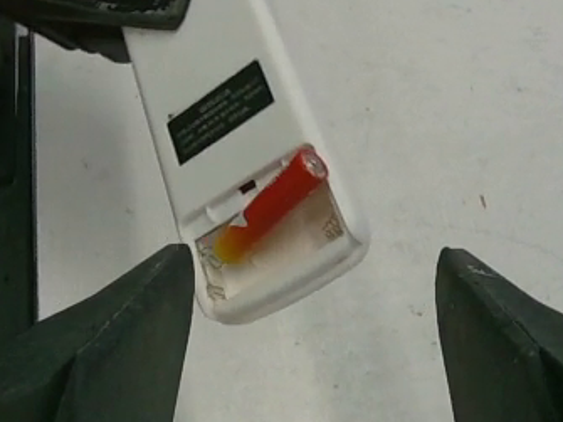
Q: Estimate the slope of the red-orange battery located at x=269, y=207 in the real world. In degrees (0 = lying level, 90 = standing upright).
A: 49°
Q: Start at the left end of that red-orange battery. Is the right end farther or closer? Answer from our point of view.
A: closer
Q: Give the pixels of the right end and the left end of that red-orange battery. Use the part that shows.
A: x=320, y=157 and x=218, y=258
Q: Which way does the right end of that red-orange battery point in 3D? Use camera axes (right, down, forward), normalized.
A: x=0.62, y=-0.60, z=-0.50
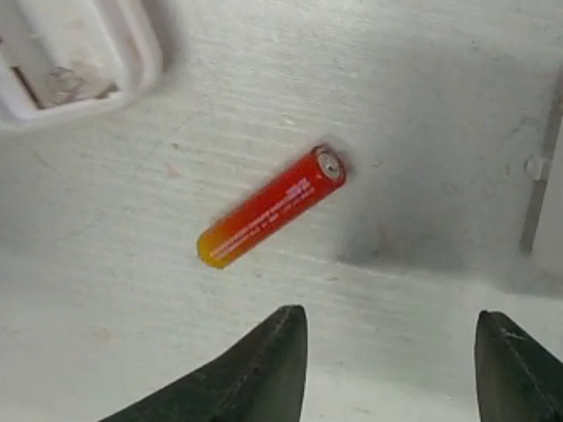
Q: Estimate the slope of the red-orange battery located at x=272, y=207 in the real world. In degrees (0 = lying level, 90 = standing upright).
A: 1°
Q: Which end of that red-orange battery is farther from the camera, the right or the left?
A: left
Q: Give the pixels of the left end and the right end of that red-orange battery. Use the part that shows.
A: x=202, y=260 and x=340, y=156
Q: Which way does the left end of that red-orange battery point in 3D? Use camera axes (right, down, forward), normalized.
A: x=-0.64, y=0.48, z=0.60
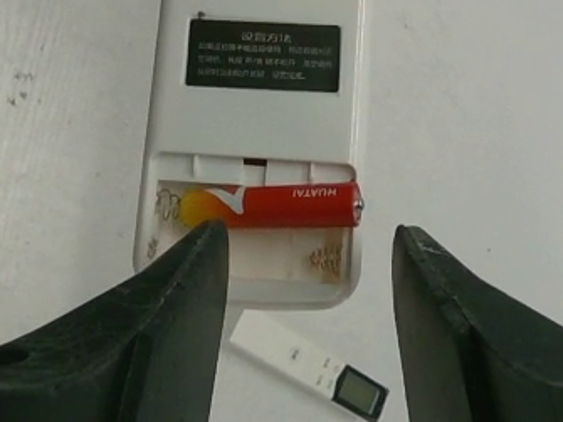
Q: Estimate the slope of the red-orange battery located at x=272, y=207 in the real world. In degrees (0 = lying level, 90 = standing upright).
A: 42°
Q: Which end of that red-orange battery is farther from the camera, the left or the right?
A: left
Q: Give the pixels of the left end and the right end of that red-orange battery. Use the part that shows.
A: x=180, y=207 and x=362, y=207
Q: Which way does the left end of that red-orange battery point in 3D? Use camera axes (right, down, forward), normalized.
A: x=-0.99, y=-0.01, z=0.15
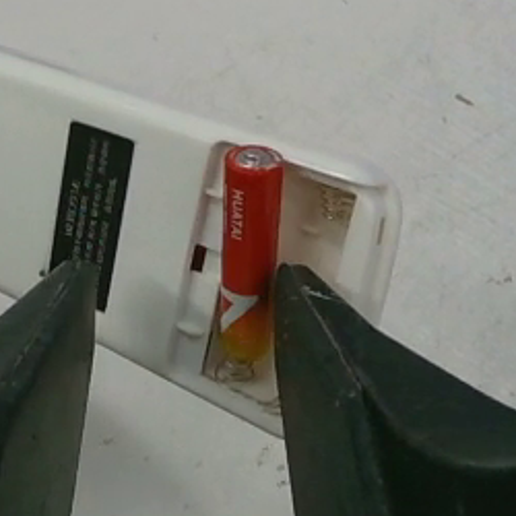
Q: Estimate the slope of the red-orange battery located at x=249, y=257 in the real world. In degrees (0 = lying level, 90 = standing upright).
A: 49°
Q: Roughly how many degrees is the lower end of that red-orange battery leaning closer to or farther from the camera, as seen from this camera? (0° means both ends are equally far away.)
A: farther by 29°
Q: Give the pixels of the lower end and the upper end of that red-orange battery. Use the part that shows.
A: x=245, y=370 and x=253, y=147
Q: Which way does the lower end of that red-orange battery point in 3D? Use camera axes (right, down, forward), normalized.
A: x=-0.04, y=0.88, z=0.47
